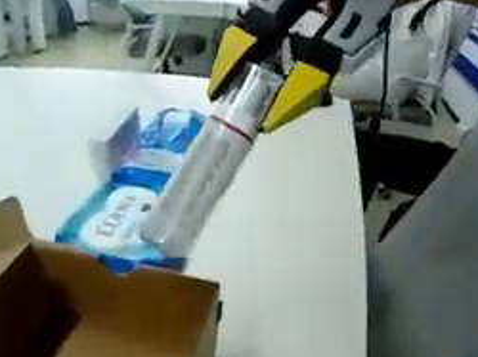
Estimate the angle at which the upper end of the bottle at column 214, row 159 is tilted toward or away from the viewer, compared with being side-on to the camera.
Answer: 4° away
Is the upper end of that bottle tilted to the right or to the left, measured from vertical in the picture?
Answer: right
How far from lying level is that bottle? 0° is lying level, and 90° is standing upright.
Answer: 47°
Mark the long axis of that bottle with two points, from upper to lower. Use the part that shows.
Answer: column 268, row 68 and column 159, row 250
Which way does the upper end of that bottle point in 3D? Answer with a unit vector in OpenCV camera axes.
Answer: (0.52, -0.86, 0.05)
